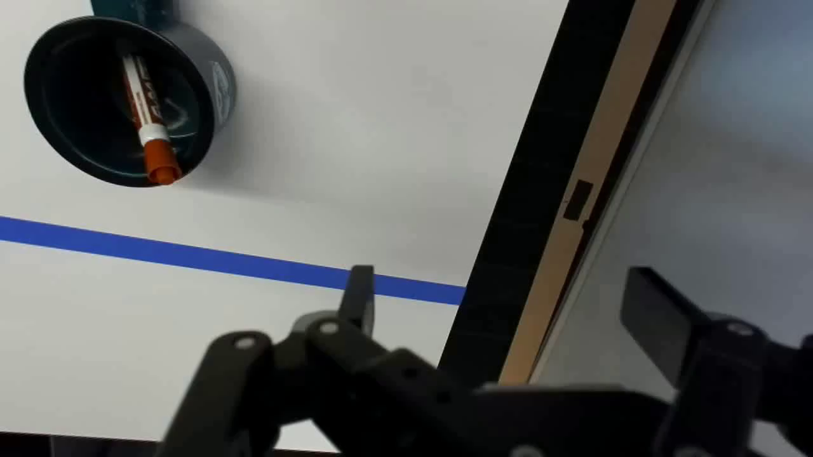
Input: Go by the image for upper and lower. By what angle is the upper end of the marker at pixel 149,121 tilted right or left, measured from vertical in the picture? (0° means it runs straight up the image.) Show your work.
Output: Ends: upper 129,53; lower 167,184
Result: Left by 16 degrees
